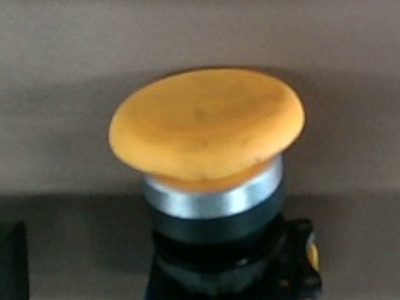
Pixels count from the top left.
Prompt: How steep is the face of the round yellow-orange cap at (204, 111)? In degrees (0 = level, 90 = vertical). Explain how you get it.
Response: Normal (right, down, forward): x=-0.10, y=-0.83, z=-0.55
Up: x=-0.06, y=0.46, z=-0.88
Result: 84°.

